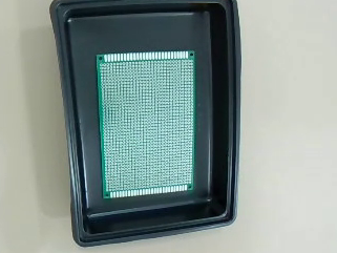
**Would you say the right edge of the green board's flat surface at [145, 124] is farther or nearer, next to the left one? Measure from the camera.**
Farther.

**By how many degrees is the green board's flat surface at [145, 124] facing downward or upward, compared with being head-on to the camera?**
Downward by 13°.

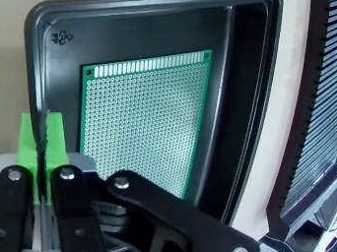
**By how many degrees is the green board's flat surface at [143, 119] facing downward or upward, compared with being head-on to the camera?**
Downward by 30°.

